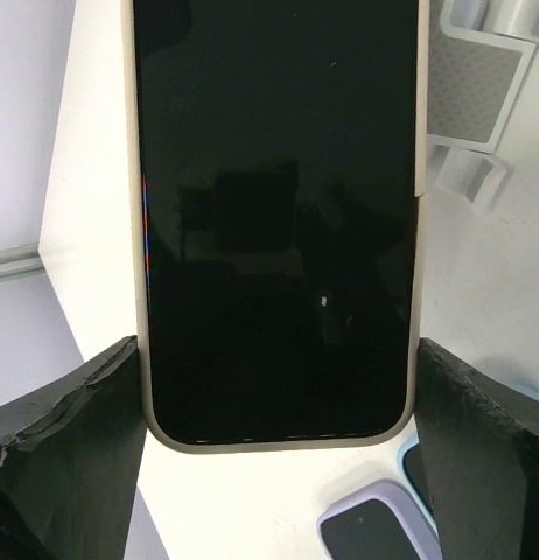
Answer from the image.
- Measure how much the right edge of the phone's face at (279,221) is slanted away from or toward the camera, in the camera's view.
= 1° away.
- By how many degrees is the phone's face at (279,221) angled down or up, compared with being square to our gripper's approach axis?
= 37° up.
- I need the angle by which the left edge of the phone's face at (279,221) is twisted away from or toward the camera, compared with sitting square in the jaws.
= 2° toward.
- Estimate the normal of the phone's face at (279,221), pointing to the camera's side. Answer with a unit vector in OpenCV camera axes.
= x=0.00, y=0.22, z=-0.98
